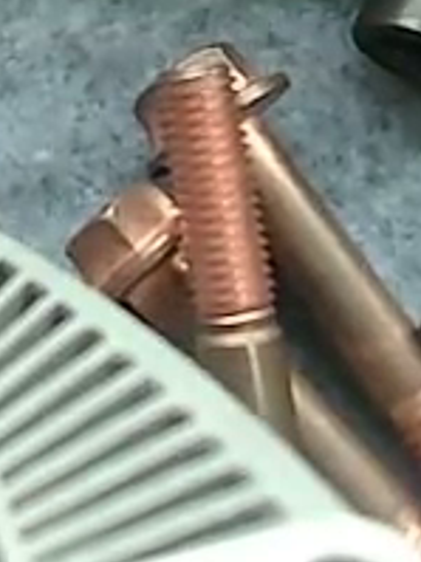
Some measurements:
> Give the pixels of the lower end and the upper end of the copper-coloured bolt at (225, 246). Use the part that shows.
(268, 439) and (184, 66)
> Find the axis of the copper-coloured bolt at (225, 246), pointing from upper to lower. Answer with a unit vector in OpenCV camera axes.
x=0.20, y=0.97, z=0.10
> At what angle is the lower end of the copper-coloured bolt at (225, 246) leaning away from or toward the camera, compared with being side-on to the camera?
5° away from the camera
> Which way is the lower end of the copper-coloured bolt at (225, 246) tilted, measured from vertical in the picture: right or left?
right
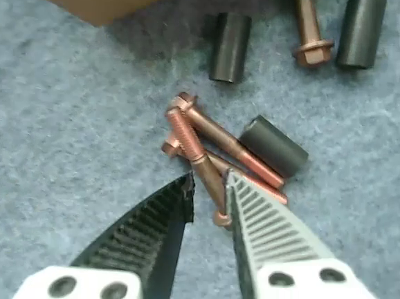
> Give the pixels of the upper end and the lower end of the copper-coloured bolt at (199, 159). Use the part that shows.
(171, 108) and (229, 212)
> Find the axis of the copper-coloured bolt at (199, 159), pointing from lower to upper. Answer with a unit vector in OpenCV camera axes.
x=-0.46, y=-0.83, z=-0.33
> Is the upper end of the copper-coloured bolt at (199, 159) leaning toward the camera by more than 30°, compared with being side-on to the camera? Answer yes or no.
no
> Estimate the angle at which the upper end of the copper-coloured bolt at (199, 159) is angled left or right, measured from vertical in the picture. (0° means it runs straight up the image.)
29° left
